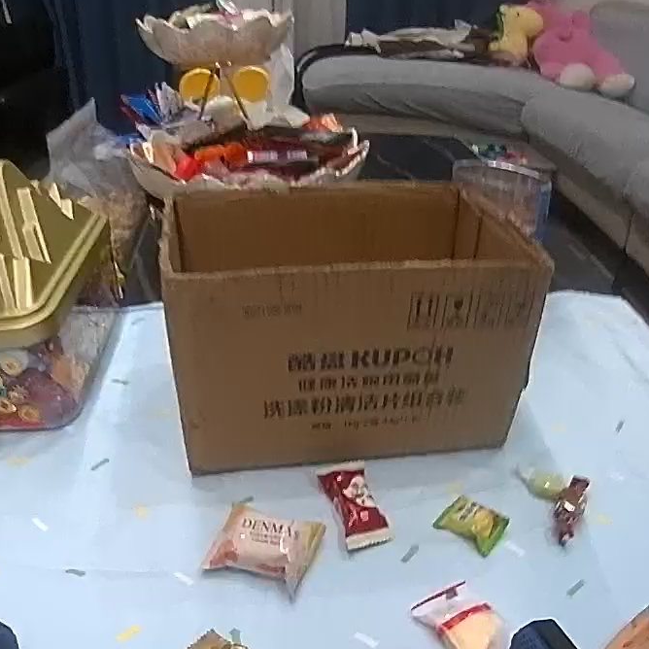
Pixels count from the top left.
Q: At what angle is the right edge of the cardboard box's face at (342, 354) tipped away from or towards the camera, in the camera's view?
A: Away from the camera by 13°
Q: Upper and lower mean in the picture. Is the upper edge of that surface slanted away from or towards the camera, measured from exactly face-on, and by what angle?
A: Towards the camera by 36°
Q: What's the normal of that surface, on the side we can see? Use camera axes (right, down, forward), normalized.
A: x=0.17, y=0.53, z=-0.83
